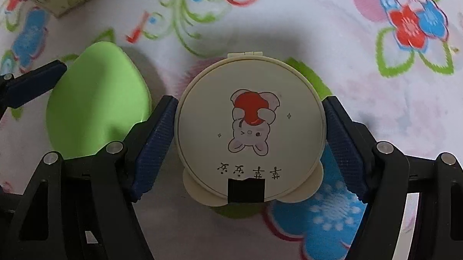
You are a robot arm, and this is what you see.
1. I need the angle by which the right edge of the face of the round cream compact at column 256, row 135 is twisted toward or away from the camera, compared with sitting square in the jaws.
Toward by 2°.
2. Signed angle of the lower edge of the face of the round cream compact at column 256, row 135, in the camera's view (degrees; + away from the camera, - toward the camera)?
6
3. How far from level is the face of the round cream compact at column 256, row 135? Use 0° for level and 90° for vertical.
10°.
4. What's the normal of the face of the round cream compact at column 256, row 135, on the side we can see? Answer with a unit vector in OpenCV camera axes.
x=-0.11, y=0.08, z=-0.99
